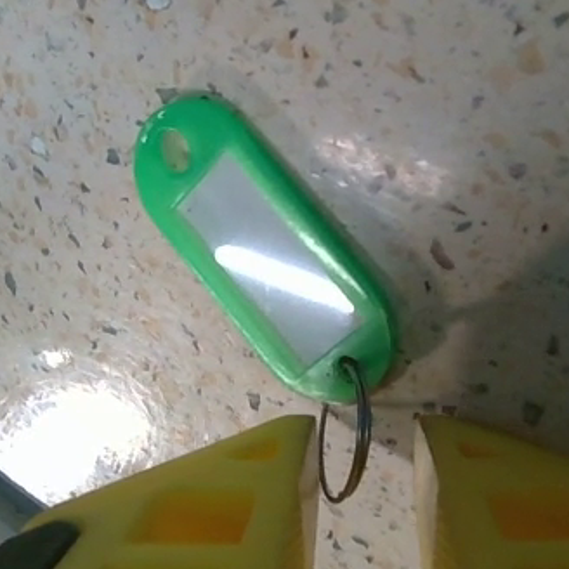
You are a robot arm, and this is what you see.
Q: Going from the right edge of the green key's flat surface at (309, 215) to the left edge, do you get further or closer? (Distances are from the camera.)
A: Further
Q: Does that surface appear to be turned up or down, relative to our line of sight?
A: Down
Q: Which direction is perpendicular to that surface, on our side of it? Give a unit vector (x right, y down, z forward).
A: [-0.56, 0.40, -0.73]
